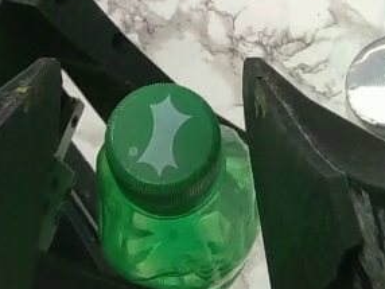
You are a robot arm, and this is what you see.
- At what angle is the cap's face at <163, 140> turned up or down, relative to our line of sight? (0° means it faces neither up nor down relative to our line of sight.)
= Up by 19°
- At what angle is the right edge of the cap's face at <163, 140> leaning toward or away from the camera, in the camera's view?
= Toward the camera by 5°
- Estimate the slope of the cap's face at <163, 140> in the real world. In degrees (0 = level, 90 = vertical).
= 35°
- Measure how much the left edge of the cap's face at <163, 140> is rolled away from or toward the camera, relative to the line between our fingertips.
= Away from the camera by 3°
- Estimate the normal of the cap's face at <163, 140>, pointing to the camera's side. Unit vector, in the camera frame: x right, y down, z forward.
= x=-0.03, y=-0.31, z=-0.95
